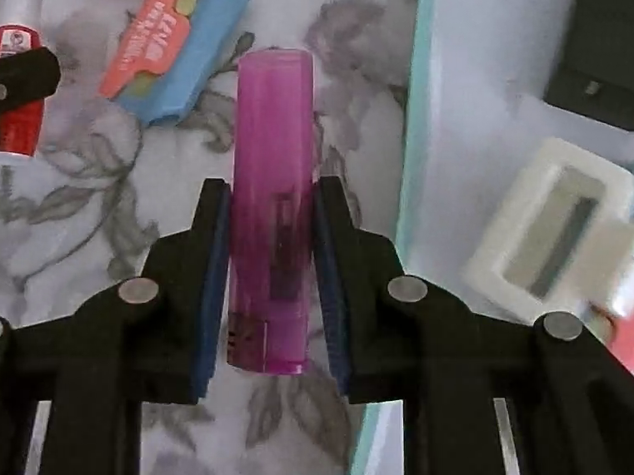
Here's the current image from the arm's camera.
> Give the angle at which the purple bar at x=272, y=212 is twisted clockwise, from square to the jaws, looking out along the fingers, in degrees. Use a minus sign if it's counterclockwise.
2
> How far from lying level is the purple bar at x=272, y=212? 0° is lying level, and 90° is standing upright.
2 degrees
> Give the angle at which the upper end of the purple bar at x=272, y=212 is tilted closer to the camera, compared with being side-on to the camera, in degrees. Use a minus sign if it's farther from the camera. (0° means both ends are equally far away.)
-4
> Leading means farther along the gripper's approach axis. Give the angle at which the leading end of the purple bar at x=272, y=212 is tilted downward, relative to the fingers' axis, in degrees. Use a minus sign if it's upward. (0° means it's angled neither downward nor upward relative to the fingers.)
-54
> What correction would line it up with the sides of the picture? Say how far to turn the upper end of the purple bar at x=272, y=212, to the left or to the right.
turn it to the left by 2 degrees
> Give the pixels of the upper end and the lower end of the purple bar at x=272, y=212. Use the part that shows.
x=277, y=49 and x=266, y=373
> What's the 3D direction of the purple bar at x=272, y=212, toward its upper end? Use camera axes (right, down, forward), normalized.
[0.02, -1.00, 0.02]
